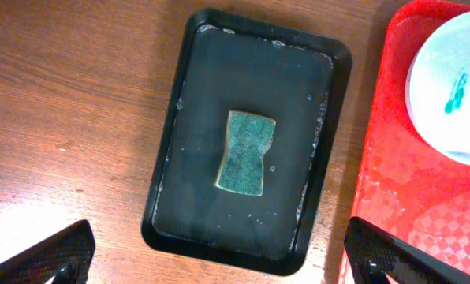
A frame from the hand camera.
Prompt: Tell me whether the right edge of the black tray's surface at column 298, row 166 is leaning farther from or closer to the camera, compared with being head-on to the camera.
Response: Farther

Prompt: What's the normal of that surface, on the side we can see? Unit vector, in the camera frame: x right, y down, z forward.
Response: x=0.08, y=0.03, z=-1.00

